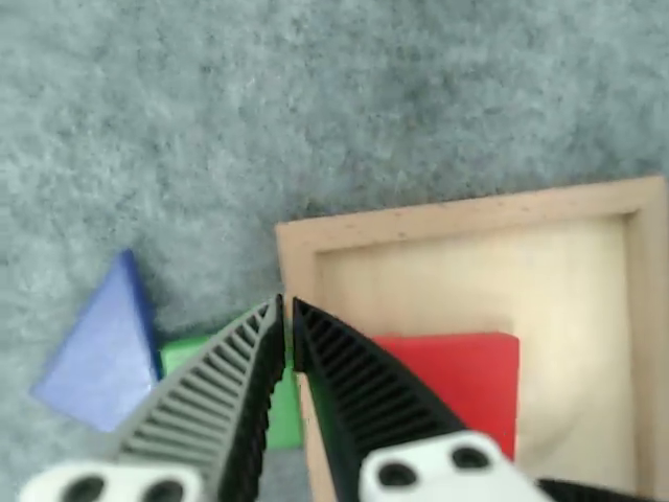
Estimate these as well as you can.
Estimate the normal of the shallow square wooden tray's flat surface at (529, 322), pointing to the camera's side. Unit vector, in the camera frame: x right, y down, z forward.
x=0.12, y=0.08, z=-0.99
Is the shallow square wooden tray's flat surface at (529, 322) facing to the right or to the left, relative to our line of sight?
right
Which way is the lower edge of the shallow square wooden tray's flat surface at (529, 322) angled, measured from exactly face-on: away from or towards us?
away
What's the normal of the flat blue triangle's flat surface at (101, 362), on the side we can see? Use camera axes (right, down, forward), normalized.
x=0.08, y=0.09, z=-0.99
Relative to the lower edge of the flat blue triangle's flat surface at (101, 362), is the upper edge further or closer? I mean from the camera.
closer
